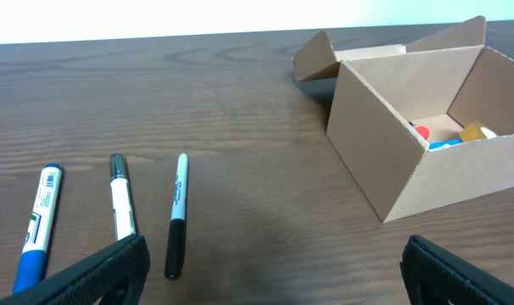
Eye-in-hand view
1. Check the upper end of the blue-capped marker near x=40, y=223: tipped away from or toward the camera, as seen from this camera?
away
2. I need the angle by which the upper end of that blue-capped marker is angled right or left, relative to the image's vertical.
12 deg right
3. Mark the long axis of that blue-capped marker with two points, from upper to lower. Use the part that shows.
x=52, y=163 and x=26, y=291
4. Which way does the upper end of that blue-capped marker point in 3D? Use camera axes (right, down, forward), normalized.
[-0.33, -0.68, 0.65]
